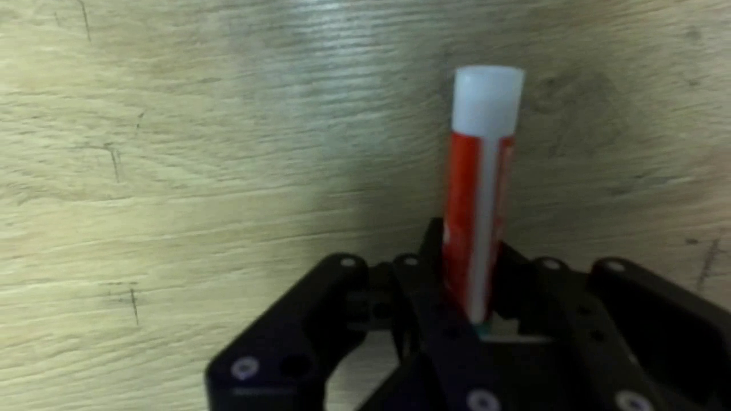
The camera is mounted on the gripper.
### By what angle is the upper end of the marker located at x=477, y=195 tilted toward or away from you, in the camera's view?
13° toward me

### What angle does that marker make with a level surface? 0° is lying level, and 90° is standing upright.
5°

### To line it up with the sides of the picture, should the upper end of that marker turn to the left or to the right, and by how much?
turn it 7° to the left

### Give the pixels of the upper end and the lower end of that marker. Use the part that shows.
x=493, y=65 and x=461, y=321

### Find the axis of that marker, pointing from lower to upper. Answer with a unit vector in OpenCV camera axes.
x=0.05, y=-0.96, z=-0.26

